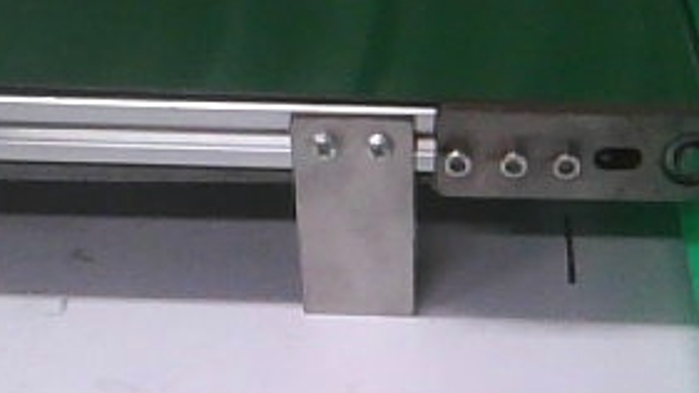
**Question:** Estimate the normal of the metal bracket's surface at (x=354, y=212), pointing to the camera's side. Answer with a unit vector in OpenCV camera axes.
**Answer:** x=-0.08, y=0.55, z=-0.83

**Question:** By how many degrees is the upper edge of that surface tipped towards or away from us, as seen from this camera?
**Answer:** towards us by 34°

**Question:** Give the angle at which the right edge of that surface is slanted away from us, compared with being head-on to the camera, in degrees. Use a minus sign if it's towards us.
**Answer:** -5

